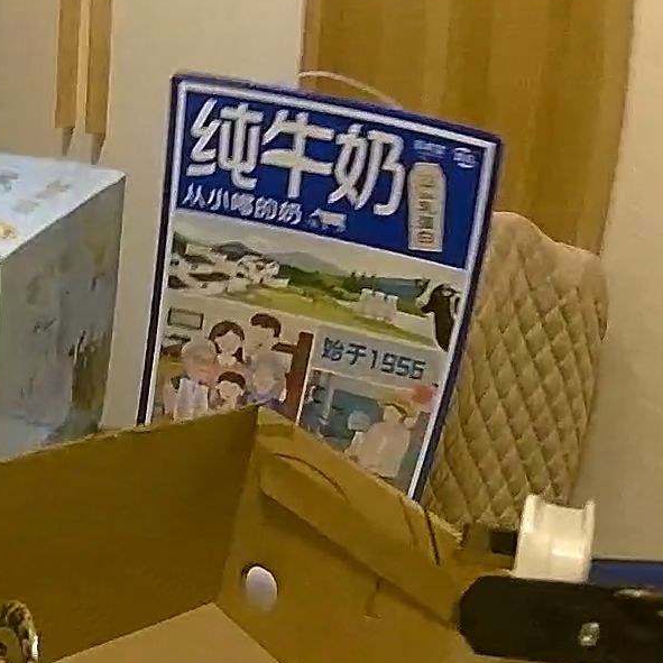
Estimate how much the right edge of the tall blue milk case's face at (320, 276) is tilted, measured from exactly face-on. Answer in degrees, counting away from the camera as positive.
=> 0
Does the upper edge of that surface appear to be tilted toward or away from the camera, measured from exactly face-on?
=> Toward.
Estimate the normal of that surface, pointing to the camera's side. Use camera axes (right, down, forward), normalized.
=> [0.00, 0.30, -0.95]
